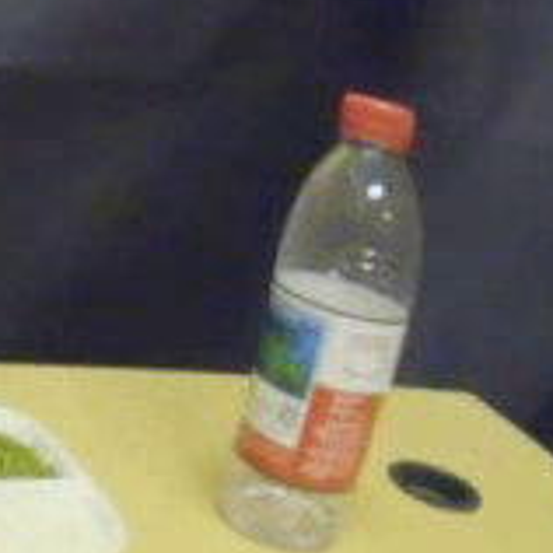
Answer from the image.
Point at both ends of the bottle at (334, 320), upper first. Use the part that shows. (369, 95) and (273, 545)
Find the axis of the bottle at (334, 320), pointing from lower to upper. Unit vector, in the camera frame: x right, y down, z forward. x=0.21, y=-0.97, z=-0.11
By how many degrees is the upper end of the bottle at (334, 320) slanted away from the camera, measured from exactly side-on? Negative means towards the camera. -8
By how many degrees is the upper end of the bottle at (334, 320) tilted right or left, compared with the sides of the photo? Right by 12°
